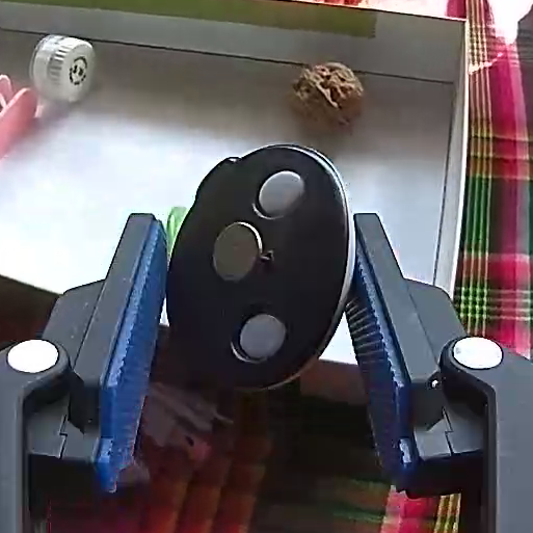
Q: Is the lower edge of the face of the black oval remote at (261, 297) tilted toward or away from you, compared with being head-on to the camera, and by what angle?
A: away by 4°
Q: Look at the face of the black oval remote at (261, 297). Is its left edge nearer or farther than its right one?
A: farther
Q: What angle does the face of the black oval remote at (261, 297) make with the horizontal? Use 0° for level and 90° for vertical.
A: 38°
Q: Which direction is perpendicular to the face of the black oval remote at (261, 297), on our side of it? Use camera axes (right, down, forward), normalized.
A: [-0.46, 0.01, -0.89]
